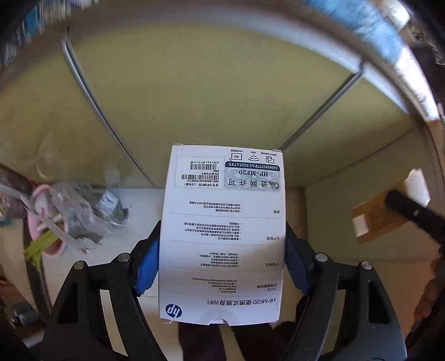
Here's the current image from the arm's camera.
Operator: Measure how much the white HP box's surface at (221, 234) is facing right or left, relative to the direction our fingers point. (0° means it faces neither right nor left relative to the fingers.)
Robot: right by 3°
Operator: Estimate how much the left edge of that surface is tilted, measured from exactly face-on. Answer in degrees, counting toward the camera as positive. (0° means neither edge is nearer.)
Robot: 2
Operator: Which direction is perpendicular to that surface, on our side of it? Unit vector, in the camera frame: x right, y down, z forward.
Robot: (0.05, -0.29, -0.96)
